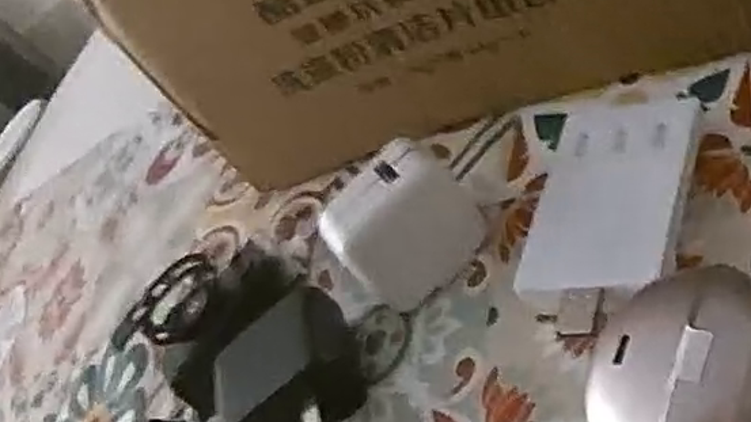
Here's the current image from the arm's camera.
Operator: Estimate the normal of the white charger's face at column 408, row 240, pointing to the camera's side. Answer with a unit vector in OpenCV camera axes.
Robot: x=0.35, y=0.43, z=-0.83
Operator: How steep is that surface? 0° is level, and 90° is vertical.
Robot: 88 degrees
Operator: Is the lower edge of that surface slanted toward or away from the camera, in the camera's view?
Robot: away
